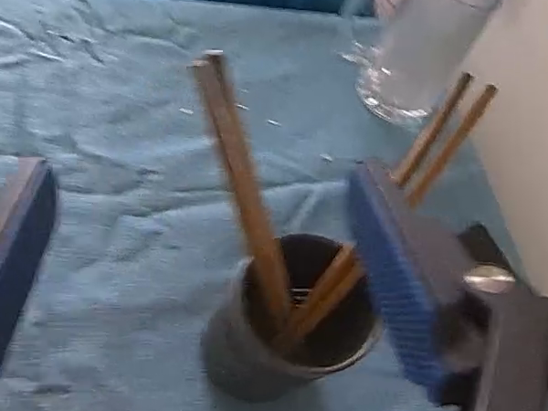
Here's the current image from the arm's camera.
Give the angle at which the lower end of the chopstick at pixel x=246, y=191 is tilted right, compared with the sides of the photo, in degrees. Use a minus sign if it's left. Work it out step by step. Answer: Ends: lower x=287, y=327; upper x=204, y=53
Result: 17
